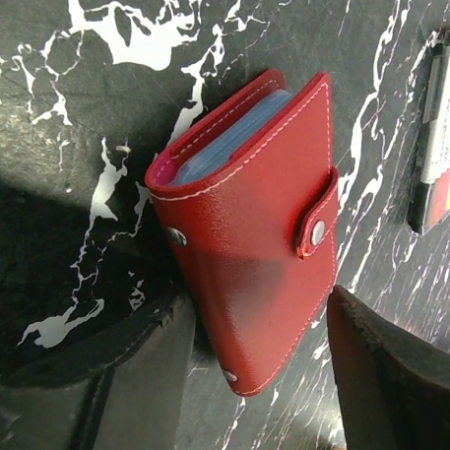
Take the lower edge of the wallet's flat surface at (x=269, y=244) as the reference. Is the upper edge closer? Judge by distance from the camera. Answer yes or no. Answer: Yes
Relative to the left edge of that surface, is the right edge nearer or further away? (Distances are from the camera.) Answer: Further away
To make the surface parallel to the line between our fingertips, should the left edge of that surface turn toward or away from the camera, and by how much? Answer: Turn it away from the camera by 55 deg
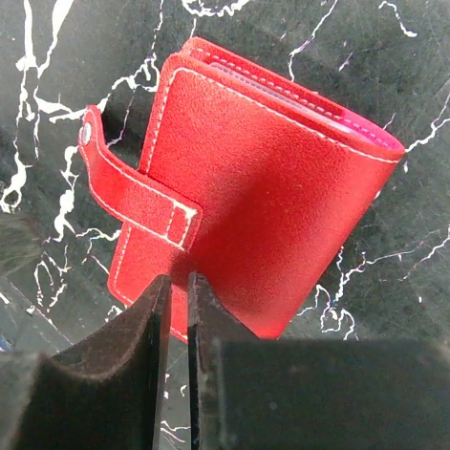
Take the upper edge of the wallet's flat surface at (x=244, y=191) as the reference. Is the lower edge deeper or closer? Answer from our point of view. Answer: Deeper
